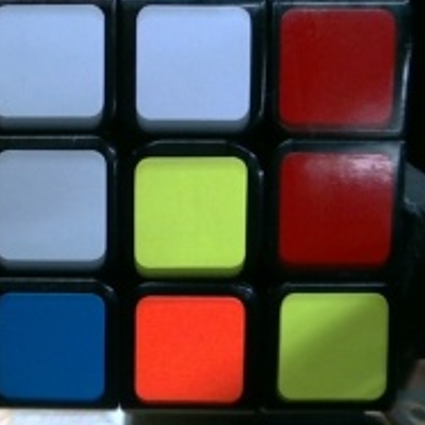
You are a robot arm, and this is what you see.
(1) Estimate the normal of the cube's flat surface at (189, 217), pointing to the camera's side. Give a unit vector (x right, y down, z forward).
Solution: [0.11, 0.22, -0.97]
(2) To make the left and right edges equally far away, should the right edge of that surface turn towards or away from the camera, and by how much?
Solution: turn it 4° towards the camera
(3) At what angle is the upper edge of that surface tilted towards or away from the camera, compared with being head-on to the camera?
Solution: 14° towards the camera
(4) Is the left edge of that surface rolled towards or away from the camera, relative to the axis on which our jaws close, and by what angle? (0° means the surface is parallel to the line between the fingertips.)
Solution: 5° away from the camera
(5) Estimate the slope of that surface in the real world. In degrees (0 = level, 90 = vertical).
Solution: 65°
